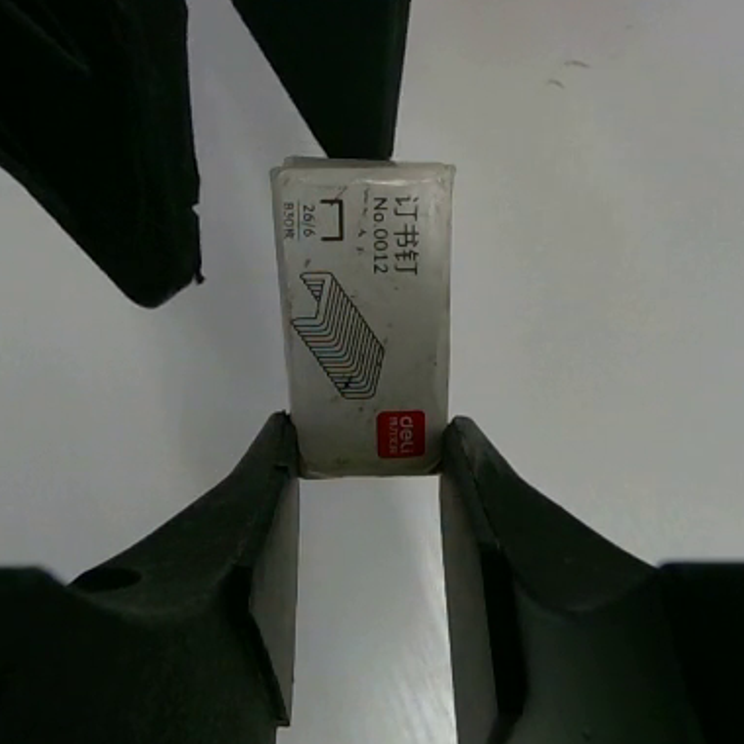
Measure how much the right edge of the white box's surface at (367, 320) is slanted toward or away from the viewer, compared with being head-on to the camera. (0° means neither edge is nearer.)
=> 0 degrees
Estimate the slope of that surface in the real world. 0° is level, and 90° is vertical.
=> 26 degrees
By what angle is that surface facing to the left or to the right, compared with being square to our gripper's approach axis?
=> 2 degrees right
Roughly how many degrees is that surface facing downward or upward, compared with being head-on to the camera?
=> 10 degrees down
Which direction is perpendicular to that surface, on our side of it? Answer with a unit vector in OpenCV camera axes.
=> x=0.01, y=0.25, z=-0.97
